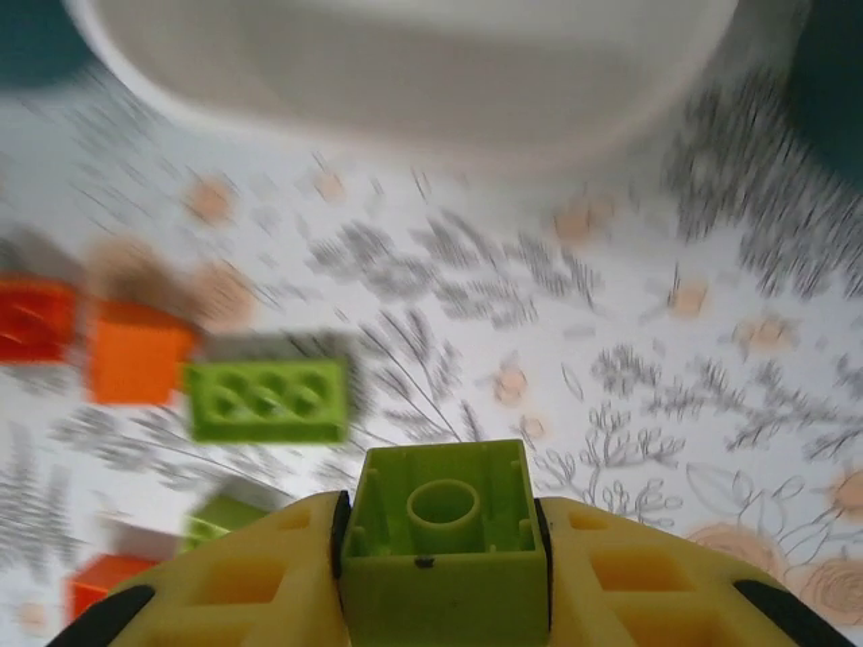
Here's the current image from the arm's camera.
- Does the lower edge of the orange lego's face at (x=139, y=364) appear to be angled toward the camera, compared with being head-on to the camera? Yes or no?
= no
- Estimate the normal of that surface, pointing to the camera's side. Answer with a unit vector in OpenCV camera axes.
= [0.56, 0.32, -0.76]
